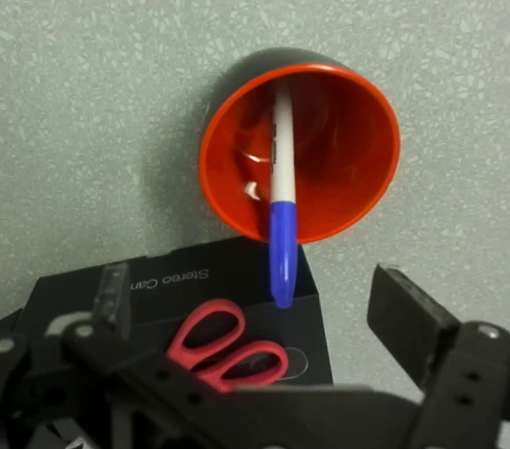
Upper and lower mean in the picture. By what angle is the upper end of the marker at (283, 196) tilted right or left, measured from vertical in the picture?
0°.
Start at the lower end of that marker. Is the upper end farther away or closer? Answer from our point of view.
Farther away.
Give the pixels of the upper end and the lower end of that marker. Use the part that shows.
(282, 81) and (283, 308)
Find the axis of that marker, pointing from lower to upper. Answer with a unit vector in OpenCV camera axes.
x=0.01, y=-0.95, z=0.31
